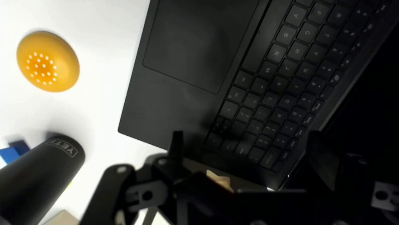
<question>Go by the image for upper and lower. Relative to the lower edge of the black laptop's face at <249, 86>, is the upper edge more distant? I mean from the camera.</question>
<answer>no</answer>
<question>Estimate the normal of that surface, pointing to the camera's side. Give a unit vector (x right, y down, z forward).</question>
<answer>(-0.11, 0.39, -0.91)</answer>
